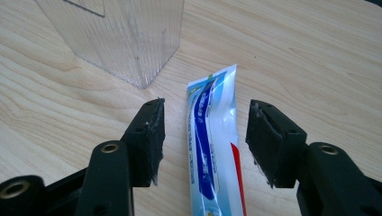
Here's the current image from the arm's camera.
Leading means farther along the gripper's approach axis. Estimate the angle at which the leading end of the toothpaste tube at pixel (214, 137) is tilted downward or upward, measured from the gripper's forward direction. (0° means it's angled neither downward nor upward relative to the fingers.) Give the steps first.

Ends: upper (208, 67); lower (220, 215)
Axis, lower to upper (right, down, forward): [-0.02, -0.88, 0.48]
Fingers: [-0.01, -0.31, 0.95]
Result: up by 44°

